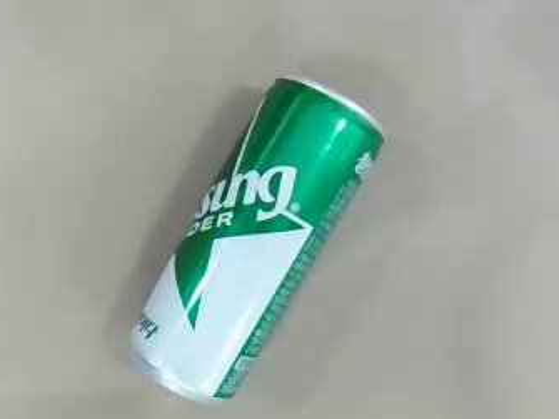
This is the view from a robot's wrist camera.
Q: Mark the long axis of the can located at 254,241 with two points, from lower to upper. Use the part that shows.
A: 173,390 and 336,92
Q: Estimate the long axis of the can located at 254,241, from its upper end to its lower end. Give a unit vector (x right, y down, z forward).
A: x=-0.48, y=0.88, z=0.00
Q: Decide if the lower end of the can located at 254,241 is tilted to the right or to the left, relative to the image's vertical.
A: Left.
